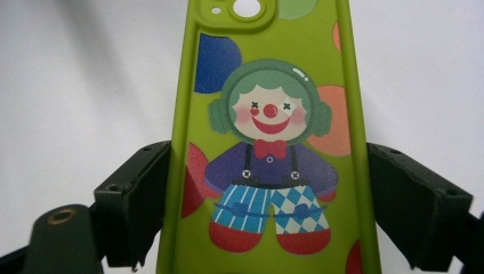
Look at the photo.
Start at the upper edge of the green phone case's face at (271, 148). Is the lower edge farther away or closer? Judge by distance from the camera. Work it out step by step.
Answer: Normal (right, down, forward): x=-0.02, y=-0.28, z=-0.96
Result: closer
